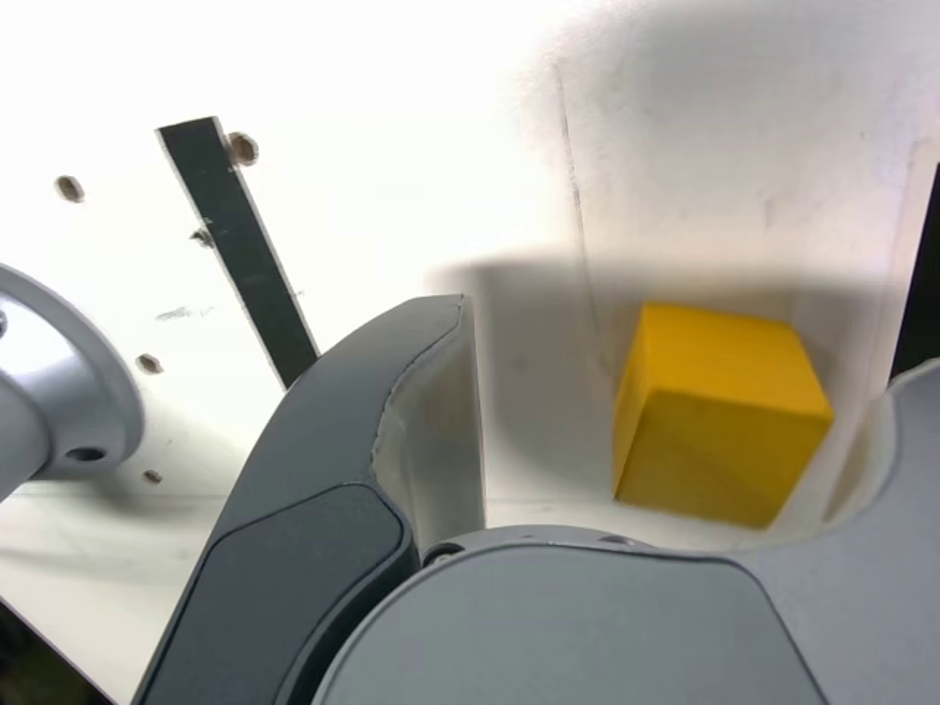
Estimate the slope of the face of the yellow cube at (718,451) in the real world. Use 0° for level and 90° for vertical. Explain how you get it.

Normal (right, down, forward): (-0.21, 0.53, -0.83)
Up: (-0.19, 0.56, -0.80)
Result: 3°

